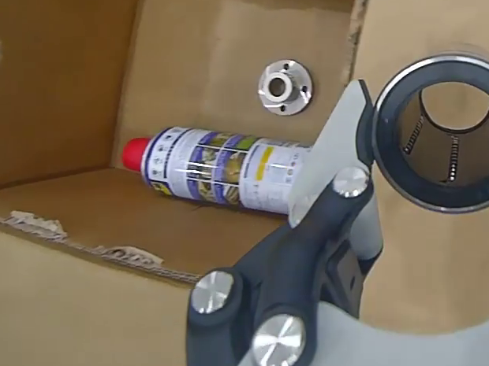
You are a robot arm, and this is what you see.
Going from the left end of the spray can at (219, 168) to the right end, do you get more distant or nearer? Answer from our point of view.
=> Nearer.
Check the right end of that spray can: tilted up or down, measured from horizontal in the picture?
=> Down.
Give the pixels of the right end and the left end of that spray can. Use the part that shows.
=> (301, 183) and (123, 150)
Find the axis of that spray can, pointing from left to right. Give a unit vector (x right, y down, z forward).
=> x=0.85, y=0.21, z=-0.48
